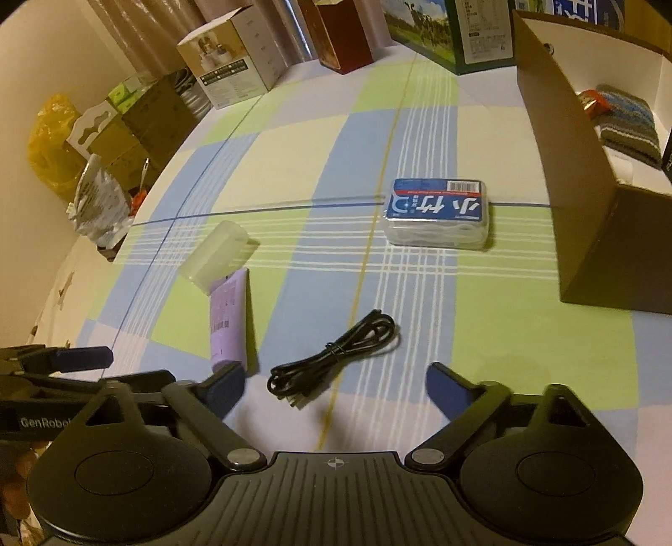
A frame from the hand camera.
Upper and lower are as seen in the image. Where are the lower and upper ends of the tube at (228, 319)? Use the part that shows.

(228, 372) and (231, 266)

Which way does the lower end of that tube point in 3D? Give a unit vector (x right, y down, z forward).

[0.22, 0.60, -0.77]

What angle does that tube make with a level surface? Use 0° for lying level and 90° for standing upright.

14°

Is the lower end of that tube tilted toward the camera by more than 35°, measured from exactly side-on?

yes

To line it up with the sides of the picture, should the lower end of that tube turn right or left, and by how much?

turn it right by 2°

